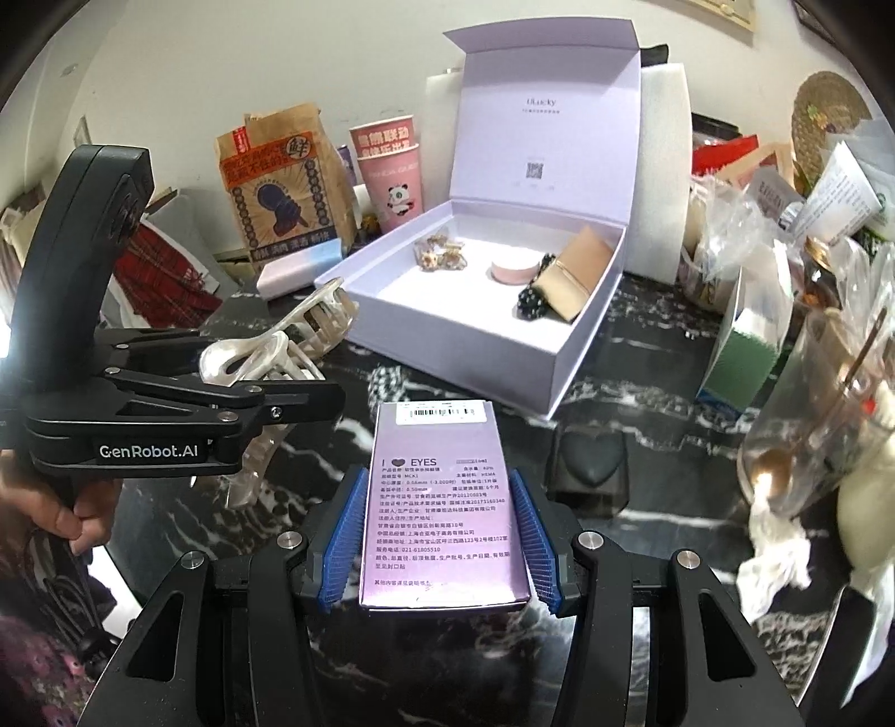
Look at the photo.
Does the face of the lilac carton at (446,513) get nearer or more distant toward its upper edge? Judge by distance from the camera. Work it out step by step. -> Normal (right, down, forward): x=0.01, y=-0.81, z=-0.59
Result: More distant.
